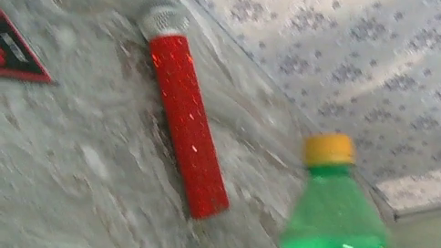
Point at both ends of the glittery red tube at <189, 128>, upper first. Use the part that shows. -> <167, 35> and <210, 216>
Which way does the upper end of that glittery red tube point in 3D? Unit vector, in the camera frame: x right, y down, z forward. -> (-0.22, -0.96, 0.14)
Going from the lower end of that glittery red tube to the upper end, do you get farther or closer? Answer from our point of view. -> Farther
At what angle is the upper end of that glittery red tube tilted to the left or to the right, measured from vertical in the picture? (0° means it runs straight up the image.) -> To the left by 13 deg
